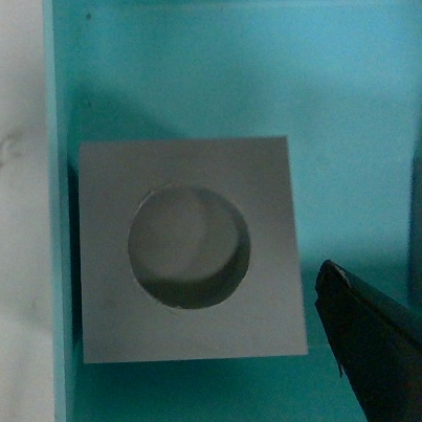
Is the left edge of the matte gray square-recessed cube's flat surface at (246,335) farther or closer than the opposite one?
Closer.
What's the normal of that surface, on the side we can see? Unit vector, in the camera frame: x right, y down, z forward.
[0.28, -0.06, -0.96]
